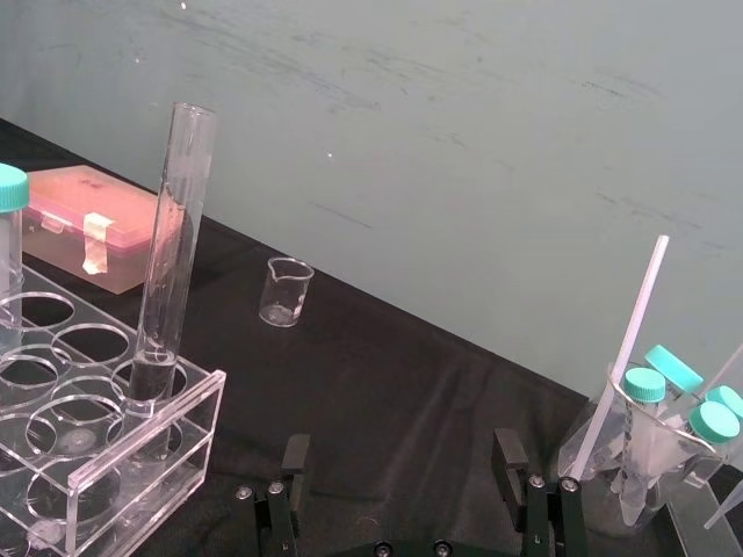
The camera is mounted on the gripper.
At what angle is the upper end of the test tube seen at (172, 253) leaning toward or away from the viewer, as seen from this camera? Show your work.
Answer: Ends: upper (197, 106); lower (148, 401)
Axis, lower to upper (right, down, forward): [0.27, -0.93, -0.24]
Result: Toward the viewer by 18°
